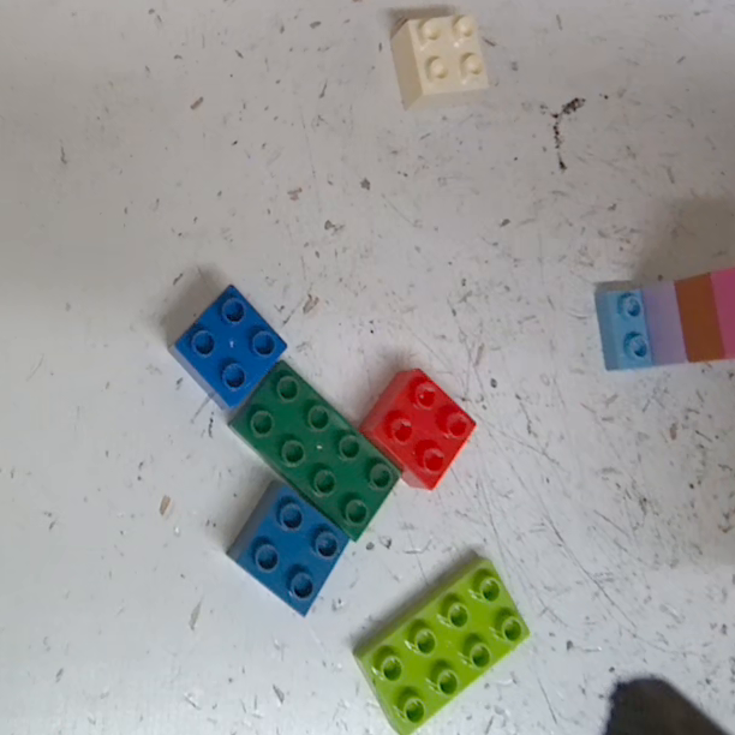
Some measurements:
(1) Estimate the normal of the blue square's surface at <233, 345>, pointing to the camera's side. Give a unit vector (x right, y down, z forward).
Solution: (0.26, -0.07, -0.96)
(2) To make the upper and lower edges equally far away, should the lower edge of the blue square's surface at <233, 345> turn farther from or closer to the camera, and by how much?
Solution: turn it 5° farther from the camera
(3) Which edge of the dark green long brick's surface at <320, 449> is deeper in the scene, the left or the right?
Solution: the right edge
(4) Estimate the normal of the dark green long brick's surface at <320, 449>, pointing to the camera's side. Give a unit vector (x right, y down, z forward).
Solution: (0.29, -0.05, -0.96)
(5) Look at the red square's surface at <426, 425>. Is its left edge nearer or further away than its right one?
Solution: nearer
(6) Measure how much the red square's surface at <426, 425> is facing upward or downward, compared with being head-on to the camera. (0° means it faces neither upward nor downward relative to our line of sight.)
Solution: 1° upward
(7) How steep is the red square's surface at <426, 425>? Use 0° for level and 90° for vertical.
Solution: 8°
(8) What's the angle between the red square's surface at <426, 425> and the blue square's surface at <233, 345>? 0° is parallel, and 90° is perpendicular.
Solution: 2°
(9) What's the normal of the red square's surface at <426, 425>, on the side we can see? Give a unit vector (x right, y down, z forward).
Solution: (0.23, -0.08, -0.97)
